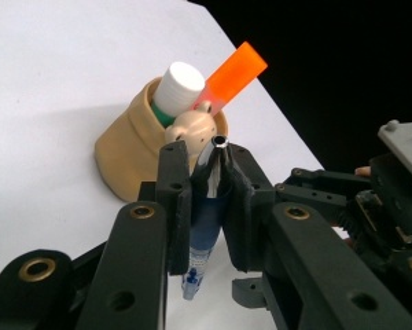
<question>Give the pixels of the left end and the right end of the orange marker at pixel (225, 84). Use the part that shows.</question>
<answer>(196, 113) and (257, 52)</answer>
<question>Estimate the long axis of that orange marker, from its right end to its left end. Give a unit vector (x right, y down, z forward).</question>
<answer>x=-0.69, y=0.59, z=0.41</answer>
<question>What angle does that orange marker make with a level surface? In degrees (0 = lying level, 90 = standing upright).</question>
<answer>76 degrees</answer>
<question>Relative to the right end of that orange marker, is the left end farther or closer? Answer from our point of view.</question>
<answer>Farther</answer>
